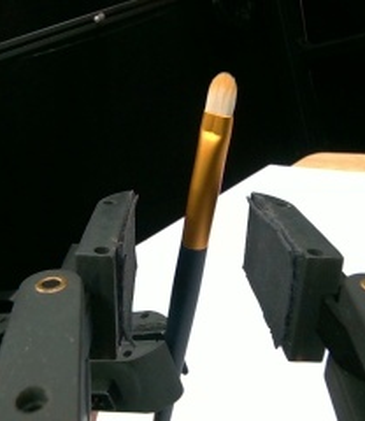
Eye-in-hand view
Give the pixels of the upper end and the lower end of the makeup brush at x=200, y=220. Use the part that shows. x=229, y=73 and x=170, y=368
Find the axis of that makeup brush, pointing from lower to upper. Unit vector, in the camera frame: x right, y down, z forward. (0.15, -0.88, -0.45)
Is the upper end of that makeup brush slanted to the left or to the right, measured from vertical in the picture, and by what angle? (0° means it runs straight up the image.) Right by 11 deg
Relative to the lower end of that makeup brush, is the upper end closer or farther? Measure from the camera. Closer
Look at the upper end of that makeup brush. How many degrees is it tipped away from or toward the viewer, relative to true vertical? Toward by 8 deg
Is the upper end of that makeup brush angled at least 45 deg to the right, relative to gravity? No
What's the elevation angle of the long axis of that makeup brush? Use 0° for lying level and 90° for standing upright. 62 deg
